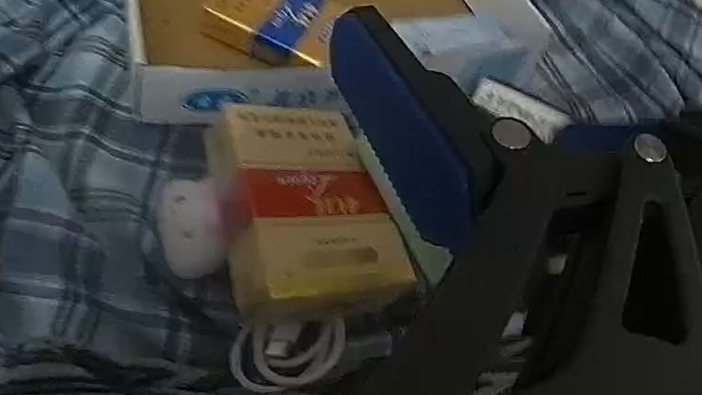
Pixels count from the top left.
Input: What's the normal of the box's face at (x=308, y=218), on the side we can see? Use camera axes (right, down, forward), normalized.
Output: [0.44, -0.61, -0.65]
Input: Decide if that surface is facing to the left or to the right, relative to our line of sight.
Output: right
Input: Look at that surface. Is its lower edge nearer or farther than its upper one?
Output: nearer
